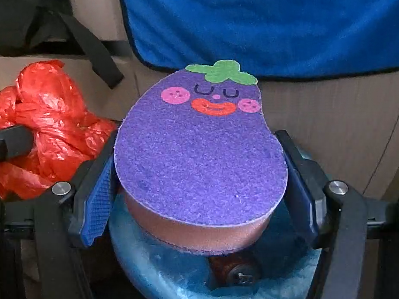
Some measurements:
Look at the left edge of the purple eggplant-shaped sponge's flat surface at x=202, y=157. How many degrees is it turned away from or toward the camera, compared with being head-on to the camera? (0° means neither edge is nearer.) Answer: 2 deg toward.
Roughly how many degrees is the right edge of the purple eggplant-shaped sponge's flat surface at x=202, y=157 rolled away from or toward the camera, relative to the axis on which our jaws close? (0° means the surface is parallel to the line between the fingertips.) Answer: 1 deg away.
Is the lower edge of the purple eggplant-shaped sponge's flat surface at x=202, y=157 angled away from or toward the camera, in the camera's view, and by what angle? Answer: 42 deg toward.
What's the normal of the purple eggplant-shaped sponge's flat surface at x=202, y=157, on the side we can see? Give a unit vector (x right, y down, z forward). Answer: x=0.02, y=-0.68, z=-0.73
